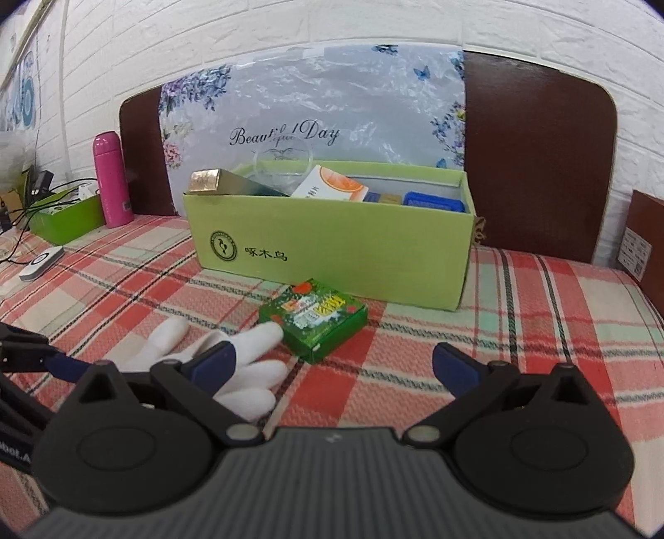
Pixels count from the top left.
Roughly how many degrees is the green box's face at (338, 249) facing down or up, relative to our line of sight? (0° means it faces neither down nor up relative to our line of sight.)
29 degrees down
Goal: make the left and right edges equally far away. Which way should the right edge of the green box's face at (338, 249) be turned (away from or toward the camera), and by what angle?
turn it 21 degrees away from the camera
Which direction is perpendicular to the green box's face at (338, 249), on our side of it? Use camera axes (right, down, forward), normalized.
[-0.34, 0.51, -0.79]
